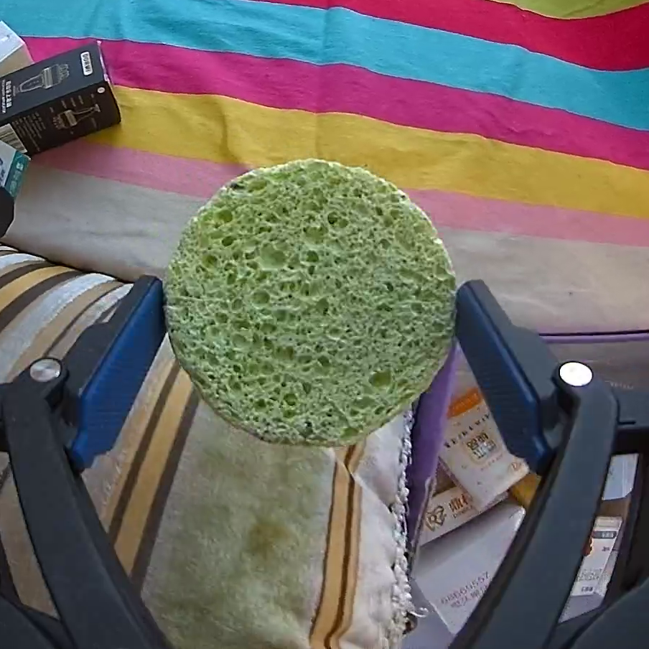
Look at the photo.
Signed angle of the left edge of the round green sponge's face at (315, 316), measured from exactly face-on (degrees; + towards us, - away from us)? 5
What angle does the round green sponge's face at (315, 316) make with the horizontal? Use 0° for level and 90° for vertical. 13 degrees
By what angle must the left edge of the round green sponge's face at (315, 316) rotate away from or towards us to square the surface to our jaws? Turn it 4 degrees away from us
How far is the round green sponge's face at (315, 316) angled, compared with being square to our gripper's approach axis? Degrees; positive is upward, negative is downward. 36
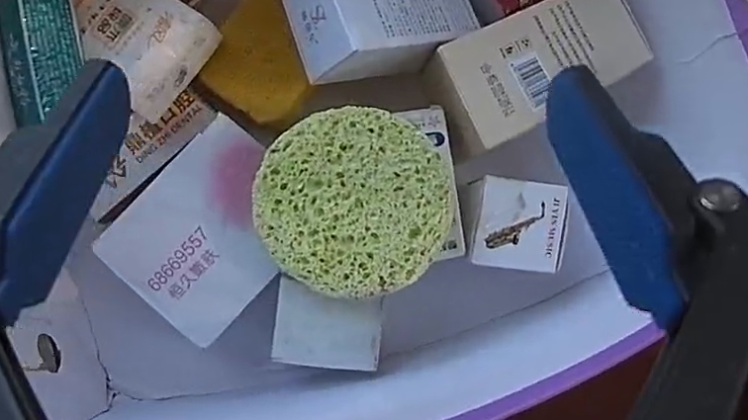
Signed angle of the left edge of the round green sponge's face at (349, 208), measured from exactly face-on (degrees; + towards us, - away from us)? -2
